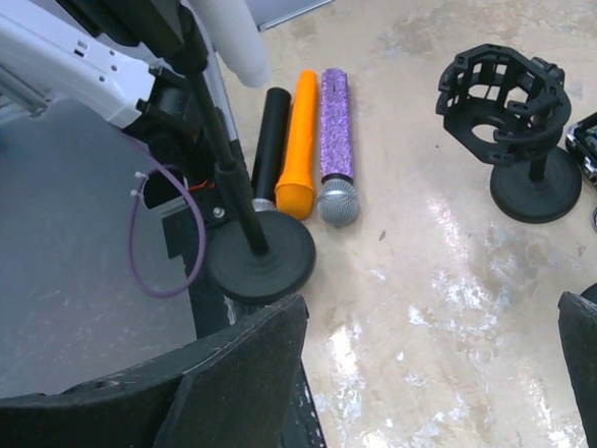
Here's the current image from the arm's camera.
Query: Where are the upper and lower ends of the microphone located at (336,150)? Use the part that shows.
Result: (335,68) and (337,226)
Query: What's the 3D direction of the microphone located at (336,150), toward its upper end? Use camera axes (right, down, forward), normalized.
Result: [0.03, -0.86, 0.51]
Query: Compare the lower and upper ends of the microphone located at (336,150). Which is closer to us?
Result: the lower end
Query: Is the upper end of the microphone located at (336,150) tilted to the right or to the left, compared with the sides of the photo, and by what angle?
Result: 1 deg to the left
